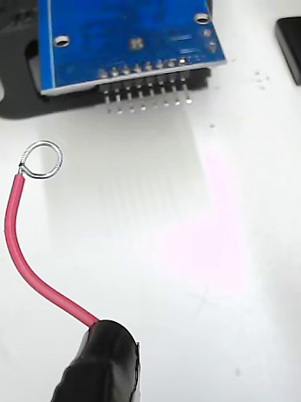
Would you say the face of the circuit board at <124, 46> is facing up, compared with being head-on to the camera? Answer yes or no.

Yes

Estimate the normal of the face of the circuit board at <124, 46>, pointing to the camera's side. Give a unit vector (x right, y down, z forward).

x=-0.06, y=-0.51, z=-0.86

